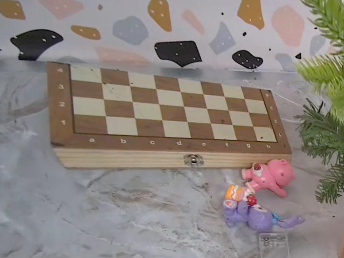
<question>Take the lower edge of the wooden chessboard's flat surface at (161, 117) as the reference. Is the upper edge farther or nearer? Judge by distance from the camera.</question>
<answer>farther</answer>
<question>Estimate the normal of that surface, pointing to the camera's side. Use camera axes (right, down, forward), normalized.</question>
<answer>(-0.07, -0.71, -0.70)</answer>
